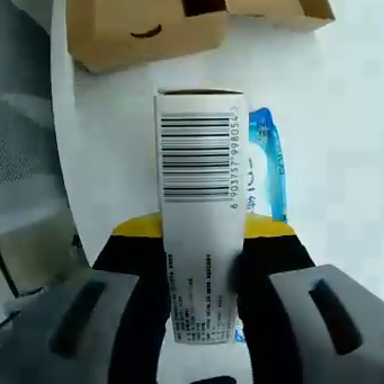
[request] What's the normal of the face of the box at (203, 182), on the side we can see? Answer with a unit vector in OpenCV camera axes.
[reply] [0.03, 0.30, -0.95]
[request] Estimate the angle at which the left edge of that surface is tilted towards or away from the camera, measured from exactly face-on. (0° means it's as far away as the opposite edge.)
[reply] Towards the camera by 5 deg.
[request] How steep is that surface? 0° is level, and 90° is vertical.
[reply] 5 deg.
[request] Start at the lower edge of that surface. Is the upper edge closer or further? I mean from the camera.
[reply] Closer.
